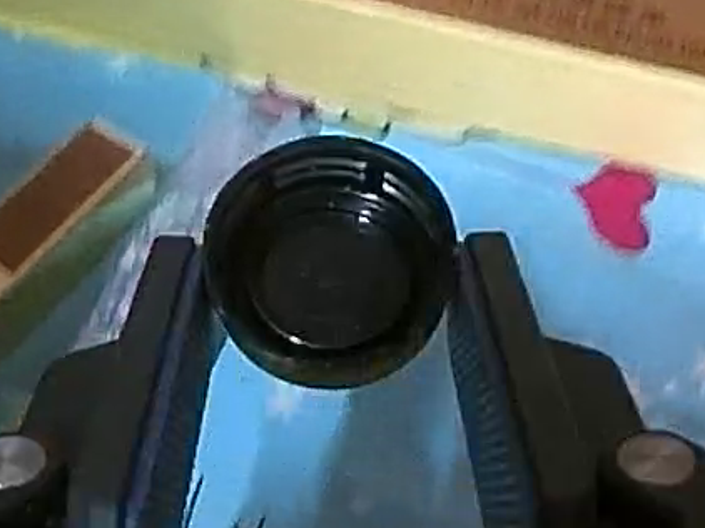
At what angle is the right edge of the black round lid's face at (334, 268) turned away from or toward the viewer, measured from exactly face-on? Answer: Toward by 2°.
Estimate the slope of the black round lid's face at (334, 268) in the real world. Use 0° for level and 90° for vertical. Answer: 35°.
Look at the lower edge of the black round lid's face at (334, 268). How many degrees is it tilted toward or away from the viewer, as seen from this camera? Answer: Away by 3°.
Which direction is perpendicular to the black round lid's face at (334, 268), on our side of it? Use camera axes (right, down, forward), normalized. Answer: (-0.01, 0.05, -1.00)
